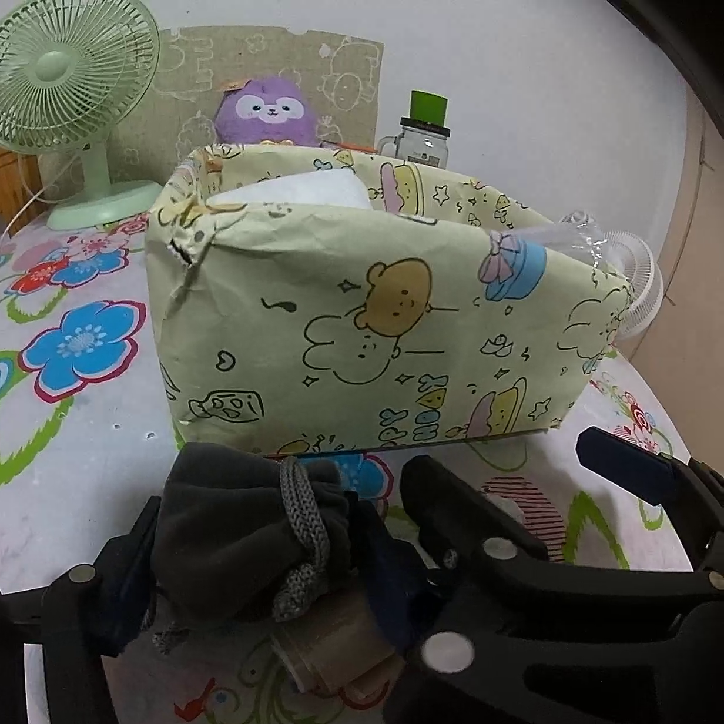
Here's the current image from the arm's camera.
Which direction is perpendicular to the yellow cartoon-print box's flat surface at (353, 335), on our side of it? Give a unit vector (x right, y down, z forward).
[0.30, 0.67, -0.68]
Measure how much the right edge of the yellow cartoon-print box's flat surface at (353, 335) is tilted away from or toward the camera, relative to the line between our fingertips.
6° away from the camera
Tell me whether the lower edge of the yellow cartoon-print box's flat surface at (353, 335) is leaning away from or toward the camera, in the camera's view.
away from the camera
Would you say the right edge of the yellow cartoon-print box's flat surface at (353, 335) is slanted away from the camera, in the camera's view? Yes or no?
yes
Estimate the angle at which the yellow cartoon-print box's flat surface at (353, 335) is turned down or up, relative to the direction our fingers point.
35° down
